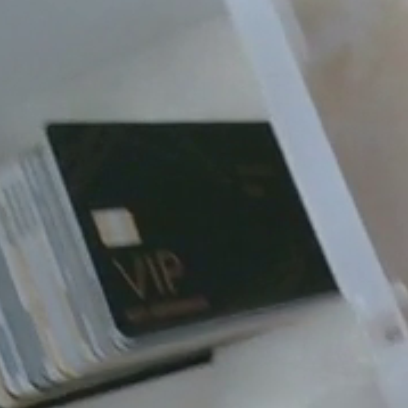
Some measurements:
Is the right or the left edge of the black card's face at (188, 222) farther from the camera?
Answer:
Right
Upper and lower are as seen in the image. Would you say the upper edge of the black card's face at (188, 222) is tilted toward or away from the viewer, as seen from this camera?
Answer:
Away
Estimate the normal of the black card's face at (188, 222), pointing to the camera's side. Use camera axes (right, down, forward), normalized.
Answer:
[0.61, -0.40, -0.68]
